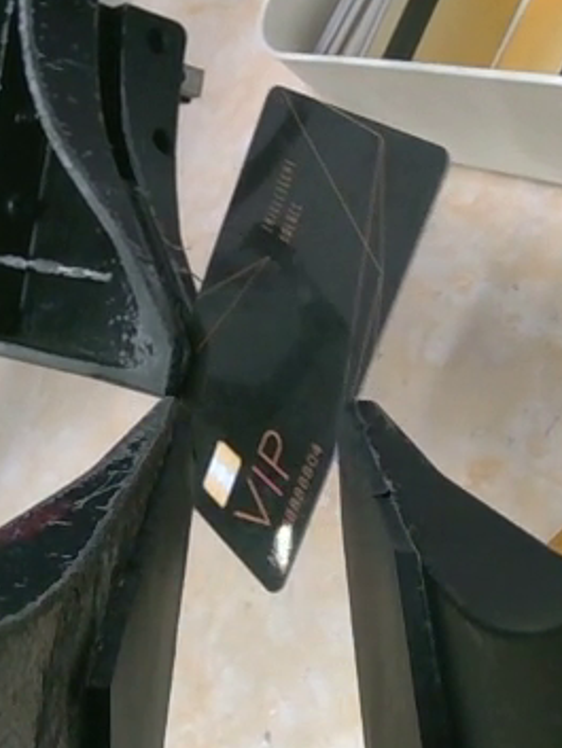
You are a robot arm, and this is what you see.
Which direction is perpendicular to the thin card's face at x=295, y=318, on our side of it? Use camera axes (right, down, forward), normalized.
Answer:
[-0.77, -0.10, -0.63]
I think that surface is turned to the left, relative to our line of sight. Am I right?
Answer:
Yep.
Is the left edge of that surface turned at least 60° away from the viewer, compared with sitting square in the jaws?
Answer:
Nope.
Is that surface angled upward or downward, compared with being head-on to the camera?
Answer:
Up.
